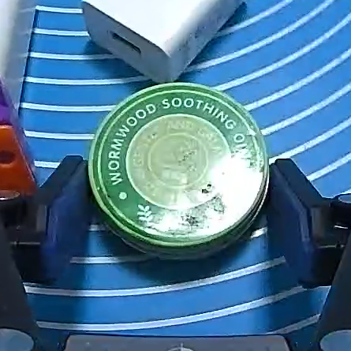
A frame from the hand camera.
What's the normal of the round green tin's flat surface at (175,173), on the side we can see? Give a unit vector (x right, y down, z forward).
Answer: (-0.06, -0.30, -0.95)
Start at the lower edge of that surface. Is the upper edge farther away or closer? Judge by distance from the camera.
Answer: Farther away
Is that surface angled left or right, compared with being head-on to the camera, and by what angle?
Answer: 3° left
